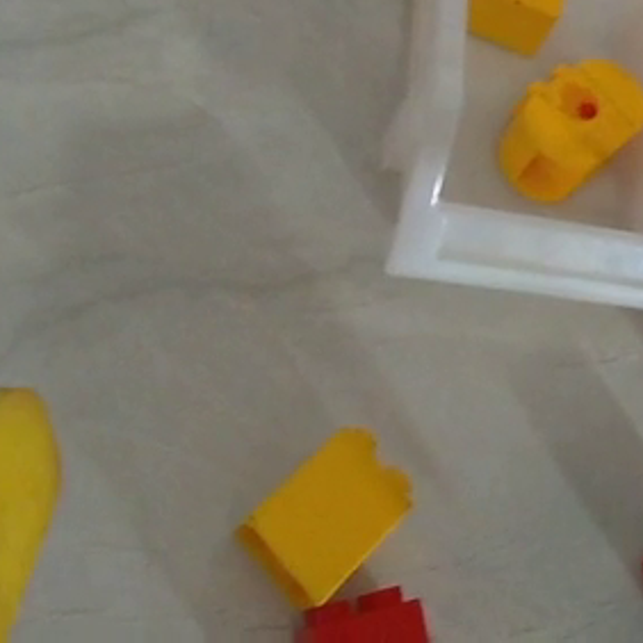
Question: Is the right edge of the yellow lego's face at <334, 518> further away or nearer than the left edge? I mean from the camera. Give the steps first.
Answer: Normal (right, down, forward): (0.19, -0.32, -0.93)
Result: Further away

